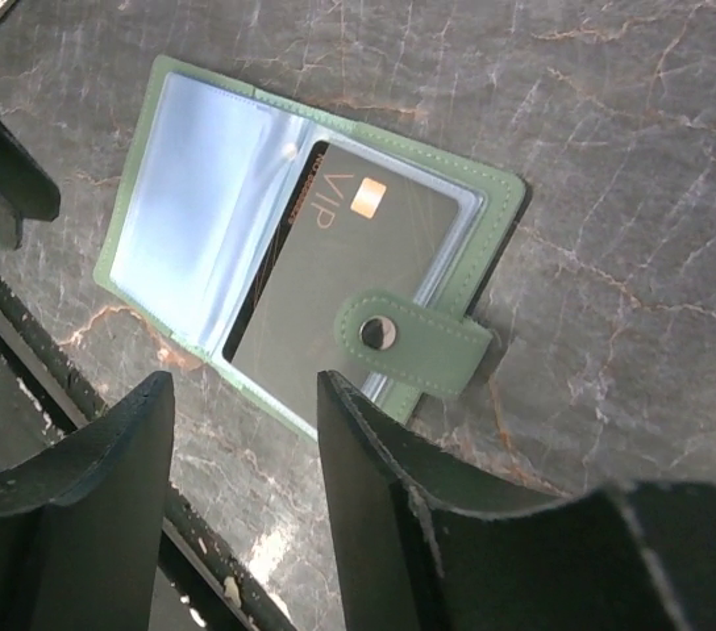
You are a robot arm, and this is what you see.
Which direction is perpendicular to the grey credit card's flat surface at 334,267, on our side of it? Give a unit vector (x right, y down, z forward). [-0.40, 0.04, -0.91]
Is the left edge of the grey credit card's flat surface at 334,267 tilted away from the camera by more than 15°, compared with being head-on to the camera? Yes
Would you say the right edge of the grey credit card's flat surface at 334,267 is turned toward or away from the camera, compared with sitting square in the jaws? Toward the camera
